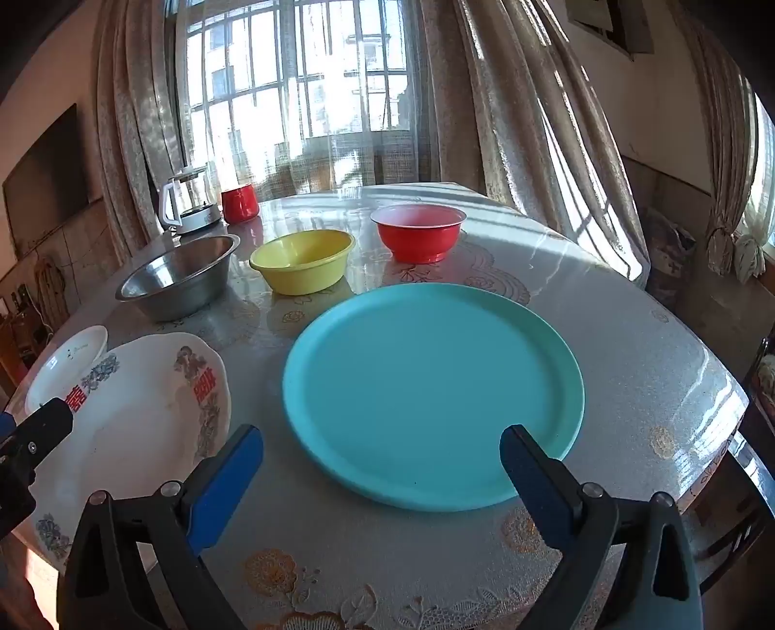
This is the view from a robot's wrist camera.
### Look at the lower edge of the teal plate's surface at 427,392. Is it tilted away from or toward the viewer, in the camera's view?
toward

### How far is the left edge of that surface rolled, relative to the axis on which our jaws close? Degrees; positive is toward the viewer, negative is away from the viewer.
-3

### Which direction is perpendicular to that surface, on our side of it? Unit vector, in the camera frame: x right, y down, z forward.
x=-0.04, y=-0.84, z=-0.55

